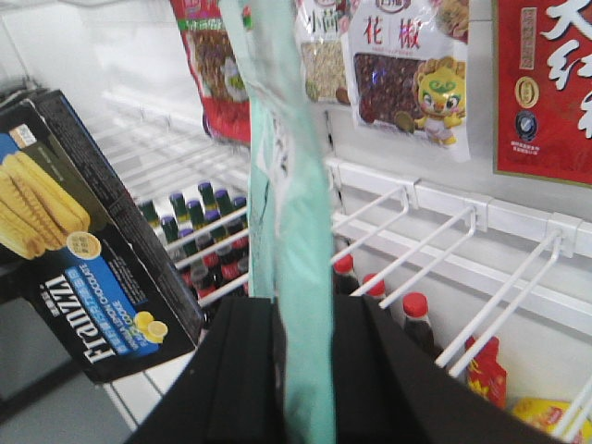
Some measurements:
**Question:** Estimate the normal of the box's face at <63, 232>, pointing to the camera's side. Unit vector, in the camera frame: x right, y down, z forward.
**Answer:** [0.09, 0.48, -0.87]

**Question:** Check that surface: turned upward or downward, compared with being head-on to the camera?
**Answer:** down

